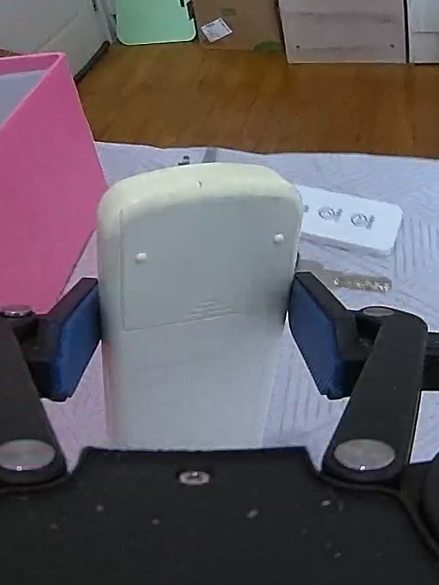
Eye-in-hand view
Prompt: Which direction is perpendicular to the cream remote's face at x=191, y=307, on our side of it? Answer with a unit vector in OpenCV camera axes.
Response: [0.26, 0.55, -0.79]

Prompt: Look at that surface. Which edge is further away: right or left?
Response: the right edge

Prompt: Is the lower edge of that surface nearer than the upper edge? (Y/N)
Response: N

